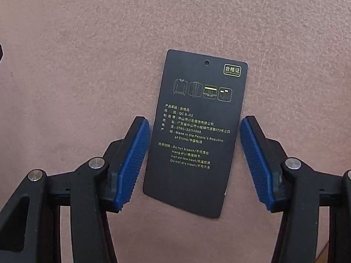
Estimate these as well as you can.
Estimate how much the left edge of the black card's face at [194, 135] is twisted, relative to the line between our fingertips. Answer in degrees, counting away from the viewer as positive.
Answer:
4
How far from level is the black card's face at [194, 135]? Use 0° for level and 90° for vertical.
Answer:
1 deg
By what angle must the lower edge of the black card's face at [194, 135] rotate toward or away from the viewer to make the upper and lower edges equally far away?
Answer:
Turn it 7 deg toward the viewer
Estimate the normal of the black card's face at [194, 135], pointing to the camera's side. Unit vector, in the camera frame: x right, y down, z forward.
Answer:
(-0.14, 0.10, -0.98)
